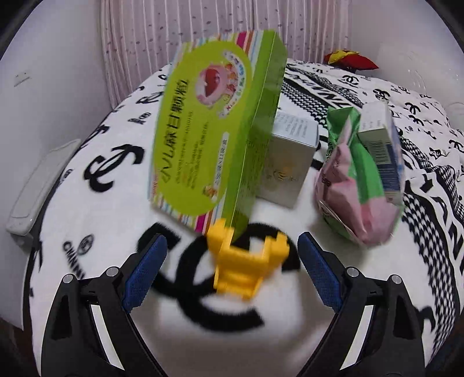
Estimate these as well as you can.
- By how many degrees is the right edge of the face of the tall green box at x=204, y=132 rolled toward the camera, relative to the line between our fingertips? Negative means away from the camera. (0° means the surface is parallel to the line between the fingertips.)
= 29
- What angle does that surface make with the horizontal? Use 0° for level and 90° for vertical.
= 57°
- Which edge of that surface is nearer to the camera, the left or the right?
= Right
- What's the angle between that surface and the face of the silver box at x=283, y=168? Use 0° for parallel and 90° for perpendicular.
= 29°
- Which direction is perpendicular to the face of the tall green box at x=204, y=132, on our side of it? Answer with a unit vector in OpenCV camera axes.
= x=-0.48, y=0.15, z=-0.86
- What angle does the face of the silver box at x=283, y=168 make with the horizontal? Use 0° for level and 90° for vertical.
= 83°
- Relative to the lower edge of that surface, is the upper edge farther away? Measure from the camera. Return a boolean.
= False
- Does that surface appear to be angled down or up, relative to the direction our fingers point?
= Down
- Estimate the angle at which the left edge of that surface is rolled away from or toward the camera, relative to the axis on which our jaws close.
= Away by 18°
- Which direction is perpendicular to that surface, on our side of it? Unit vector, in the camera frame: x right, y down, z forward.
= x=-0.31, y=0.60, z=-0.73
